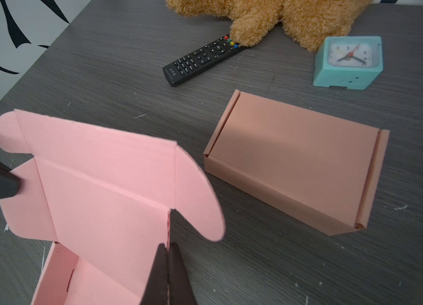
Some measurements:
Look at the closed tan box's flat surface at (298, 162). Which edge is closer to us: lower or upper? Lower.
